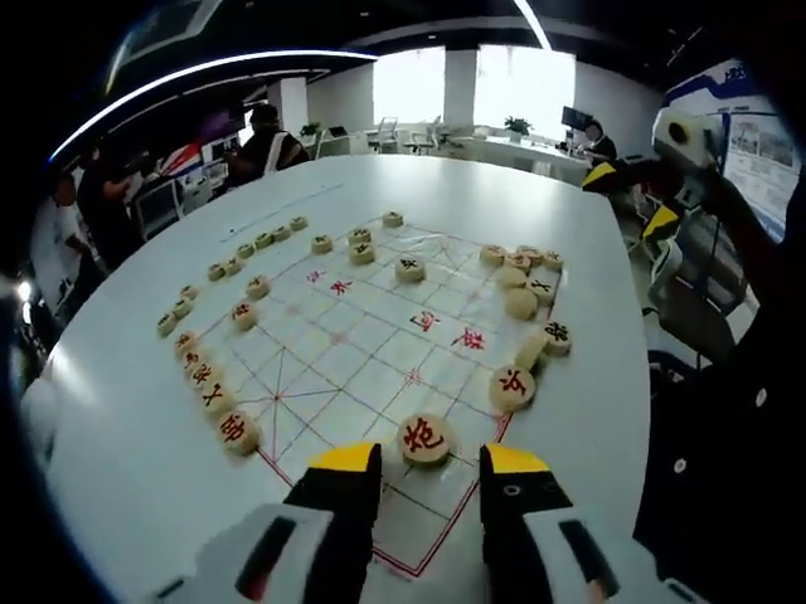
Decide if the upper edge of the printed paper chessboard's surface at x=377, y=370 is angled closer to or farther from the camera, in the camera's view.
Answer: Farther.
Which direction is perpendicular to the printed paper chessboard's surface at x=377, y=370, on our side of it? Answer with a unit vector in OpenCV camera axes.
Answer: [-0.05, -0.77, -0.63]
